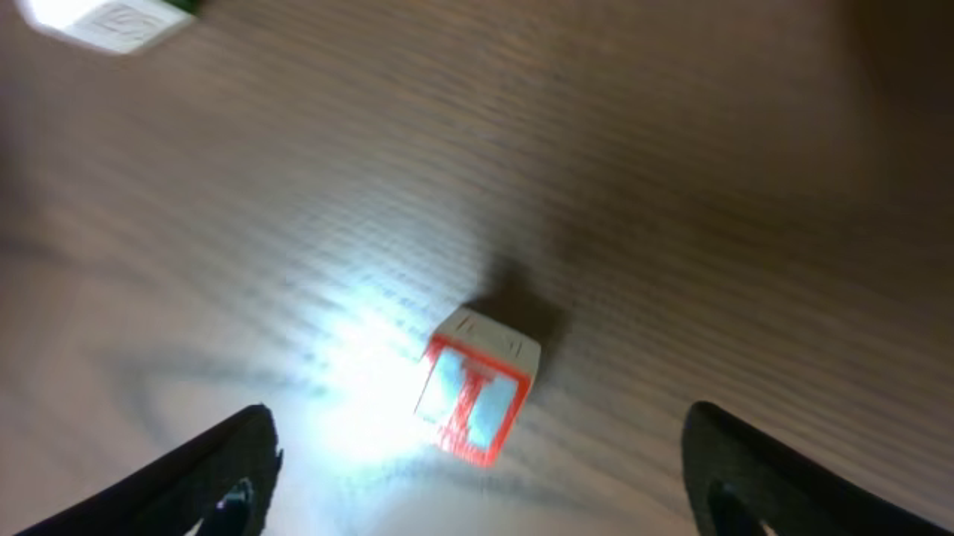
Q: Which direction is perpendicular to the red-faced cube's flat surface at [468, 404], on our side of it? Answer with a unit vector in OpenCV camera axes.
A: x=-0.17, y=0.14, z=-0.98
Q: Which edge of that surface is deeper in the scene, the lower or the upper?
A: the lower edge
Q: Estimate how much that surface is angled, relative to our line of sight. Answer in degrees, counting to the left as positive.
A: 12
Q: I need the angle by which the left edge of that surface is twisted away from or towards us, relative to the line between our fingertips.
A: 10 degrees away from us
